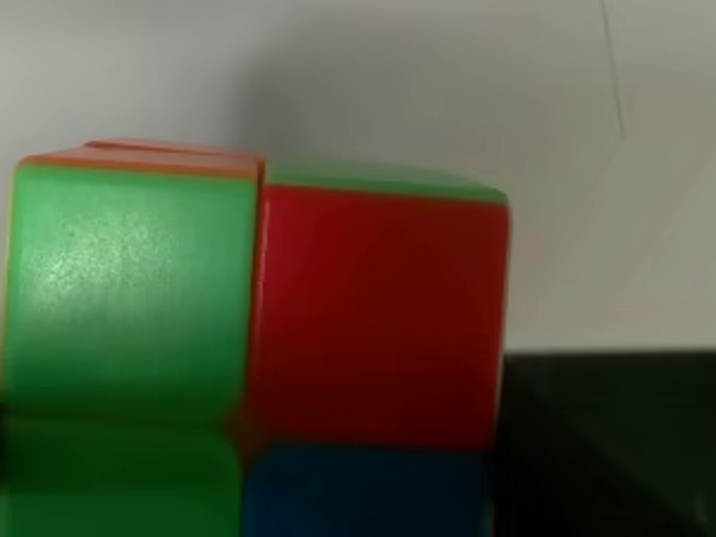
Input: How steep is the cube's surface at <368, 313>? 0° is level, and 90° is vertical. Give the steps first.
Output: Normal (right, down, forward): [0.13, 0.10, -0.99]
Up: [0.19, -0.12, -0.97]
Result: 13 deg
